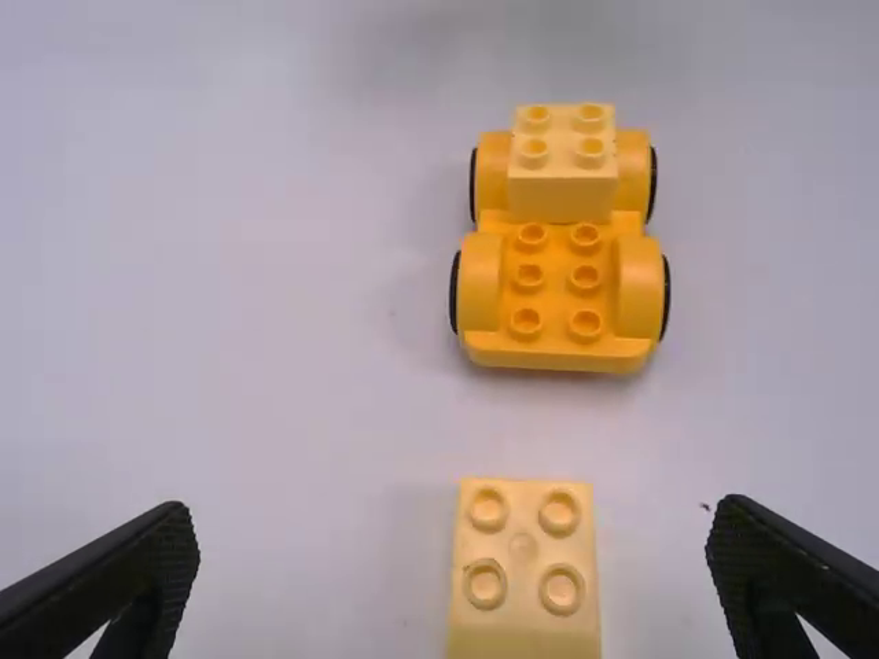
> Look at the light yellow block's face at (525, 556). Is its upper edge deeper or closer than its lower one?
Deeper.
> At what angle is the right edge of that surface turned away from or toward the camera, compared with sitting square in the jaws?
Toward by 4 deg.
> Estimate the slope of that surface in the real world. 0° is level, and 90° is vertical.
2 deg.
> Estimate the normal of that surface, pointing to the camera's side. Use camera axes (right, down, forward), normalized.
[-0.09, -0.54, -0.84]
